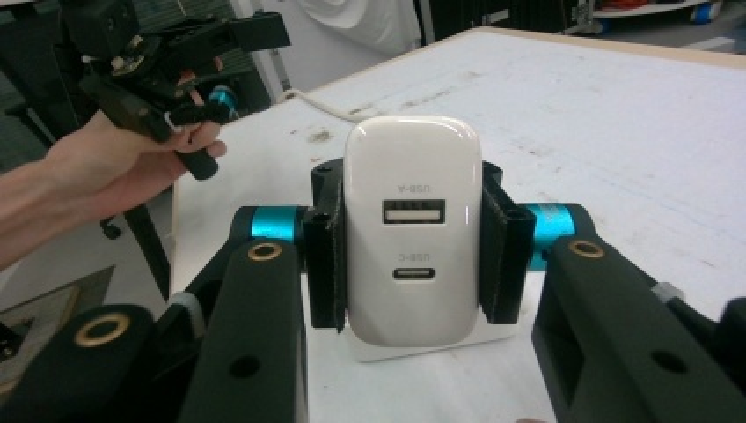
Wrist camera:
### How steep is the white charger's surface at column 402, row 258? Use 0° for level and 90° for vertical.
61°

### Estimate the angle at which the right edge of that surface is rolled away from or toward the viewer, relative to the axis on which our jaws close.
4° toward

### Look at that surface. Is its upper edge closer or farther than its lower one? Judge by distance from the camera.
Closer

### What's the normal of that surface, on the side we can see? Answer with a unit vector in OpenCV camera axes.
[-0.07, 0.13, -0.99]

